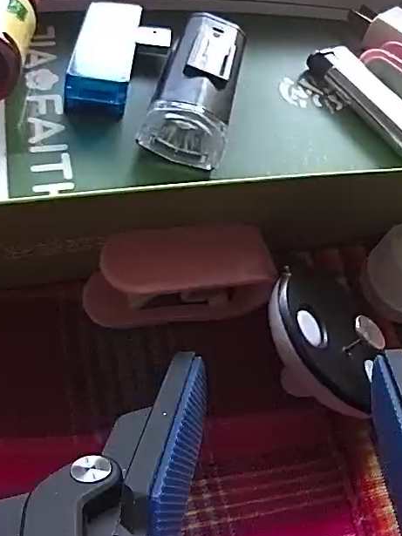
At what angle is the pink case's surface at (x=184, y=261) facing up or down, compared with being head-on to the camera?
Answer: 34° up
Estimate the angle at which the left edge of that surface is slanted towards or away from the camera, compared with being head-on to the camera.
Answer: 18° towards
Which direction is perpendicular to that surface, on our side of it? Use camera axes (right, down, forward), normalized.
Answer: [0.28, -0.53, -0.80]
